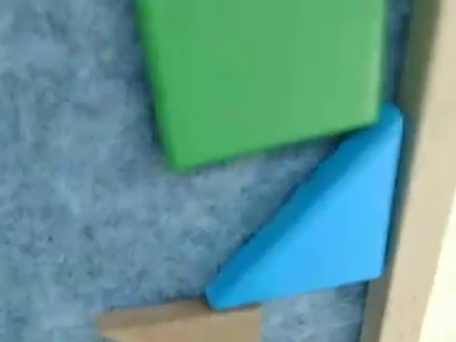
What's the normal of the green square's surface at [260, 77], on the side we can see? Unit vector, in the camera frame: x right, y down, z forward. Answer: [0.25, 0.42, -0.87]
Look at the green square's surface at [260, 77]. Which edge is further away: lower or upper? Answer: lower
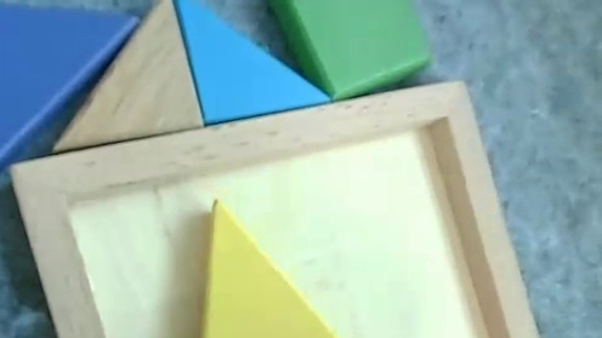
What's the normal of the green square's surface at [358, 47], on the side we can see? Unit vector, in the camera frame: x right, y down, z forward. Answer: [0.43, -0.27, -0.86]
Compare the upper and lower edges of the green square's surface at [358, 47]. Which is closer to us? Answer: lower
